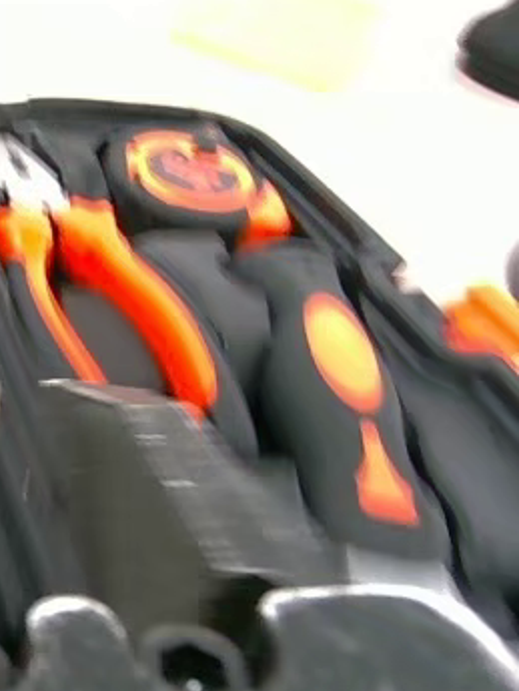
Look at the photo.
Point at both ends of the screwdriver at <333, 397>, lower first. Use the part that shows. <387, 569> and <282, 235>
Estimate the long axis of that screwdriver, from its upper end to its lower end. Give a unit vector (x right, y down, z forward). x=0.16, y=0.70, z=-0.69
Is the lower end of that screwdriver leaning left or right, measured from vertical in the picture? Right.
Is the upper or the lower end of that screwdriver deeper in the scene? Upper.
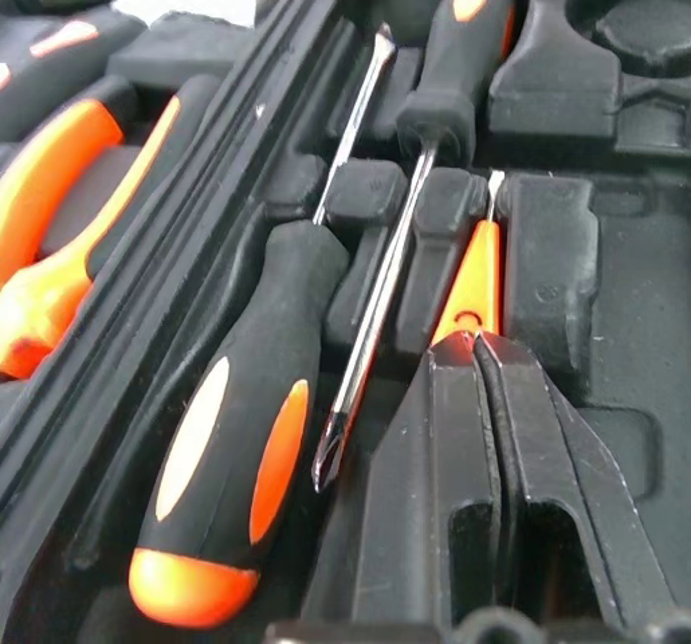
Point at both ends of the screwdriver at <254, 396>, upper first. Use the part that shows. <324, 203> and <172, 624>
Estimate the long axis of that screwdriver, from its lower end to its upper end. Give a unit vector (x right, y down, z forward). x=0.24, y=-0.84, z=0.49
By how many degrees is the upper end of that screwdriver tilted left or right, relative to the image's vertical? 20 deg right.
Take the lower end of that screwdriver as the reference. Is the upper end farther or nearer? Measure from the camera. Farther.
